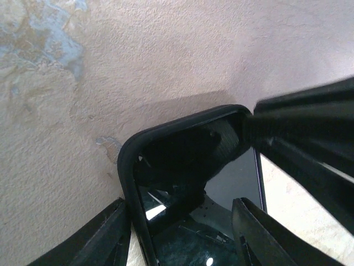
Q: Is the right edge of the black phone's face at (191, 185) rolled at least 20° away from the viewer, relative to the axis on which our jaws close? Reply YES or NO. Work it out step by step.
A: Normal (right, down, forward): [0.50, 0.15, -0.85]
Line between the fingertips: [1.00, -0.01, -0.02]
Result: YES
